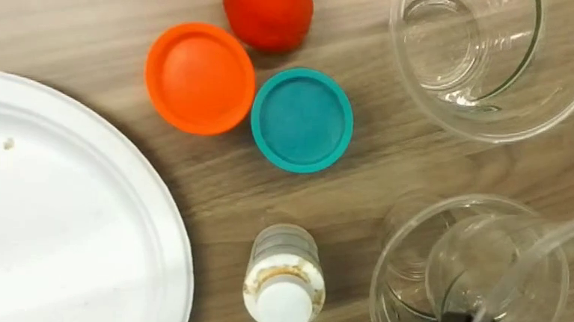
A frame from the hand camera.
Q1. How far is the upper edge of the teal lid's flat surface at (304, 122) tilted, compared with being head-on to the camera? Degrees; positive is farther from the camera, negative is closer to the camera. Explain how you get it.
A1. Normal (right, down, forward): (0.00, 0.14, -0.99)
Result: -4

